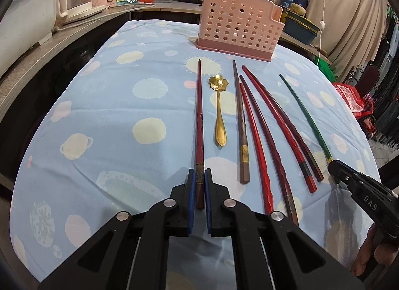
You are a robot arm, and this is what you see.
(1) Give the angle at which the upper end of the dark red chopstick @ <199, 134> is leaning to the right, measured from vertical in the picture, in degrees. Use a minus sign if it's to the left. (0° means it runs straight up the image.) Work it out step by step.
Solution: Ends: upper <199, 59>; lower <199, 210>
Result: 0
